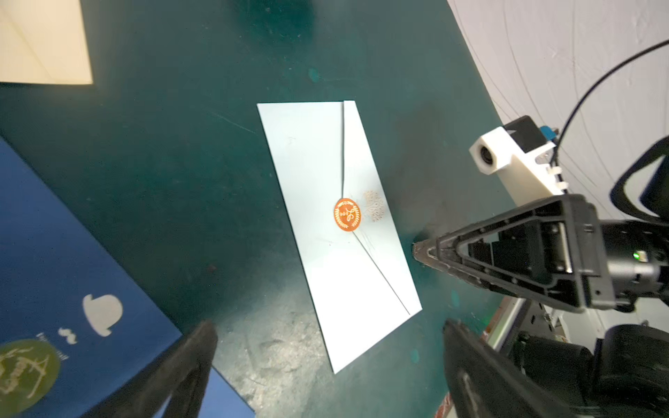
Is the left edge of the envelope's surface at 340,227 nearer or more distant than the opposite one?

nearer

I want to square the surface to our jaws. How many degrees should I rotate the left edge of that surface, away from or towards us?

turn it away from us by 29 deg

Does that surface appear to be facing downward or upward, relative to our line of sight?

up

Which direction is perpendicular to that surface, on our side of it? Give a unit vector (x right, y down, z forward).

(0.50, -0.20, -0.84)

